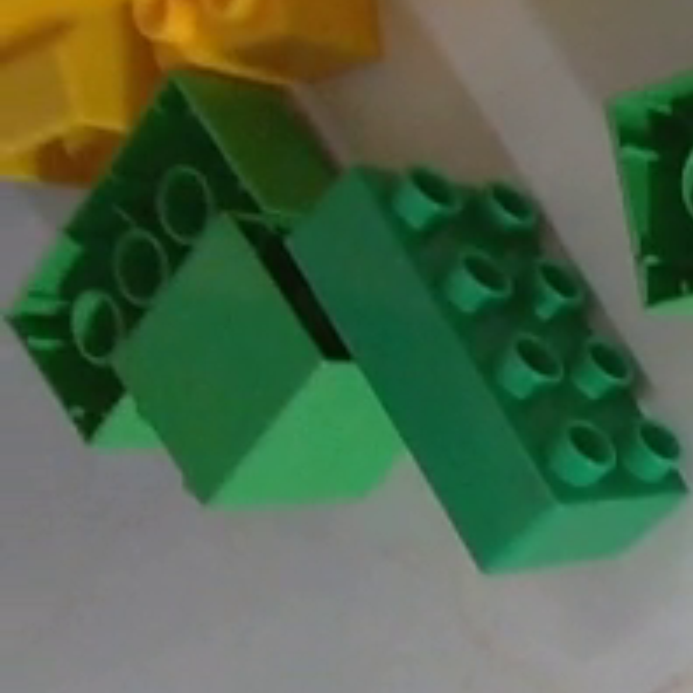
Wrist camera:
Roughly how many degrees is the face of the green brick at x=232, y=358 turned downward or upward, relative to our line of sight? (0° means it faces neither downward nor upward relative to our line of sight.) 0°.
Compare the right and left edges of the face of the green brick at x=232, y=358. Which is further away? Left.
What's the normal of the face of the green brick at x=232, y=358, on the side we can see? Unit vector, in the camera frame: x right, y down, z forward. (-0.75, -0.01, -0.66)
